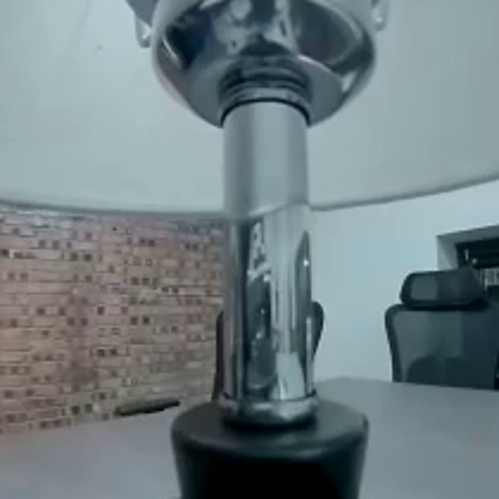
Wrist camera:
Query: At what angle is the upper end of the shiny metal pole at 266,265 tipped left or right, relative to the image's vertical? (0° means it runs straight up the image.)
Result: left by 1°
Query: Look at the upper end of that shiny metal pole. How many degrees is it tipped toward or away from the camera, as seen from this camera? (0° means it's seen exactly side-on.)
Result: away by 8°
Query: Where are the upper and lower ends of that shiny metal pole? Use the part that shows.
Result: 262,100 and 270,424
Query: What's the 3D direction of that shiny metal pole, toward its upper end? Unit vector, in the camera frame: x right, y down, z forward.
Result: x=-0.02, y=-0.99, z=0.17
